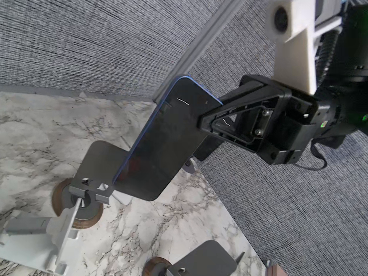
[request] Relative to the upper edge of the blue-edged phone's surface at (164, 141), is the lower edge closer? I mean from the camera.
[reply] Nope
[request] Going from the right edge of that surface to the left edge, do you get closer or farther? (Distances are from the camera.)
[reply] Closer
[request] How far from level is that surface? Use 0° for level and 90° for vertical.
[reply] 83 degrees
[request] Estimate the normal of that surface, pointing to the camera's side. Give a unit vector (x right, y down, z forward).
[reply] x=0.28, y=0.58, z=-0.77
